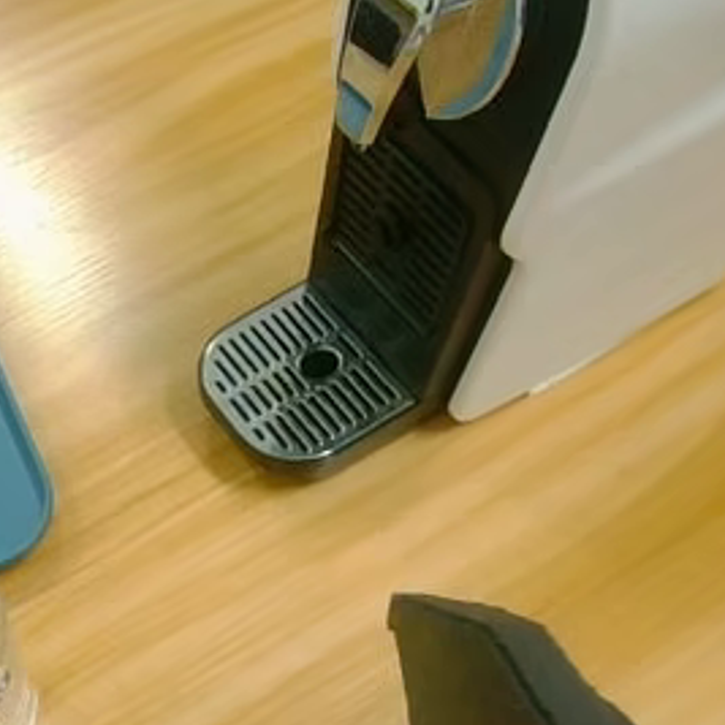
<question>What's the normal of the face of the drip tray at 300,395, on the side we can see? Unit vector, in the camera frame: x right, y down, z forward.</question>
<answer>[0.18, -0.62, -0.76]</answer>
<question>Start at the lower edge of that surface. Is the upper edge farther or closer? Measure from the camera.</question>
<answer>Farther</answer>
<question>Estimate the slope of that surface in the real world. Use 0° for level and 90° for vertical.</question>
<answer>1 degree</answer>
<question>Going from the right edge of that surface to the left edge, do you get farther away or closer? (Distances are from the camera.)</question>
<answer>Closer</answer>
